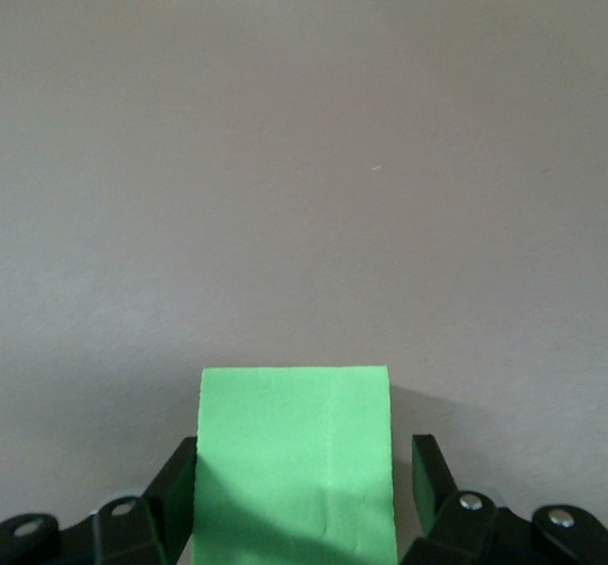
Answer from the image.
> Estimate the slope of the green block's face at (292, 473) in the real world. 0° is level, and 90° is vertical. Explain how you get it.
Normal (right, down, forward): (-0.13, -0.35, -0.93)
Up: (-0.20, -0.26, -0.95)
Result: 7°.
